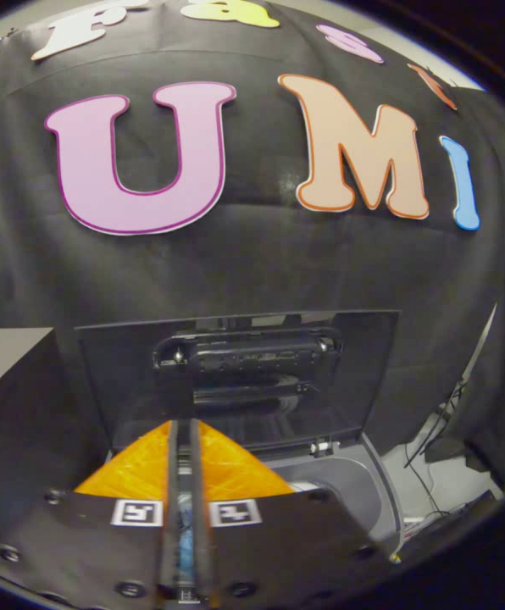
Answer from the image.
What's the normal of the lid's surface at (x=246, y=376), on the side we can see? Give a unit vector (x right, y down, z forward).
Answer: [0.19, 0.30, -0.93]
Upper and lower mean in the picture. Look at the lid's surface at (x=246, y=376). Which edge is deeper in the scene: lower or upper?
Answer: Lower
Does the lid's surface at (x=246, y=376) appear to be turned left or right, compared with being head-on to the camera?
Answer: Right
